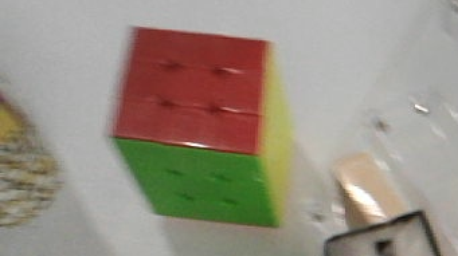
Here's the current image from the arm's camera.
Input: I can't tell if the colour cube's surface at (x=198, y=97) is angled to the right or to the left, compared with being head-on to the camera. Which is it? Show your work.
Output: Normal (right, down, forward): [-0.15, -0.59, -0.79]
Result: left
